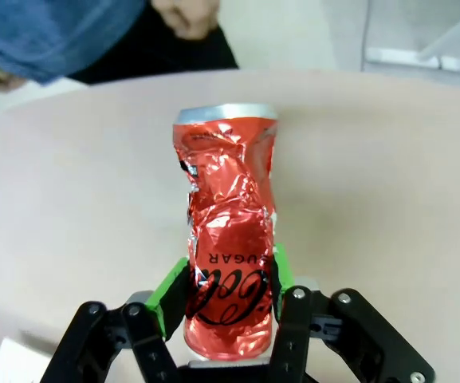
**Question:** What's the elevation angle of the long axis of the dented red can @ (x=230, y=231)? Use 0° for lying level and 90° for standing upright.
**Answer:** 5°

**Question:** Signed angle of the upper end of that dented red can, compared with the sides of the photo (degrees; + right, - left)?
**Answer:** 0

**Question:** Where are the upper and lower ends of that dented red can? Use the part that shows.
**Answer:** (x=231, y=104) and (x=229, y=359)

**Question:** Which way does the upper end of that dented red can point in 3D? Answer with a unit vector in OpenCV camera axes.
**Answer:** x=0.00, y=-1.00, z=-0.03

